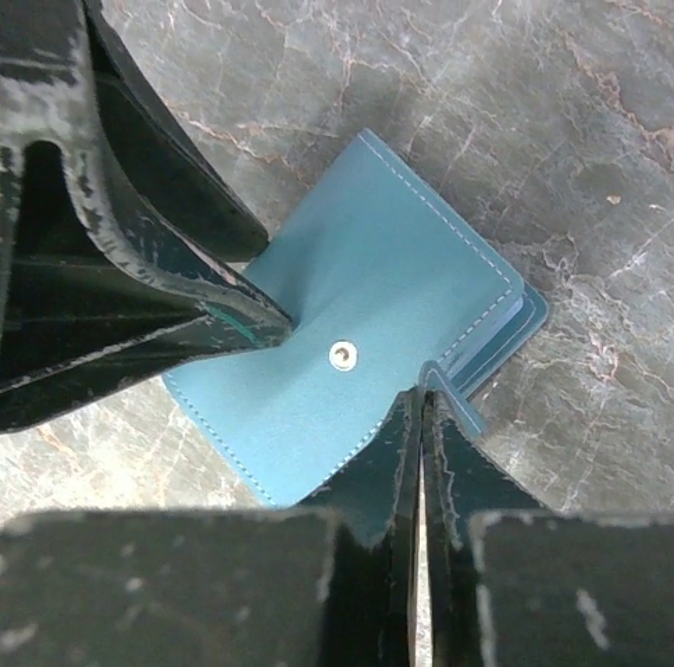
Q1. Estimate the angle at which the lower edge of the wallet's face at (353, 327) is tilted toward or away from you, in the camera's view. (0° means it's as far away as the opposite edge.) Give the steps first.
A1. Normal (right, down, forward): (-0.44, 0.00, -0.90)
Result: 0°

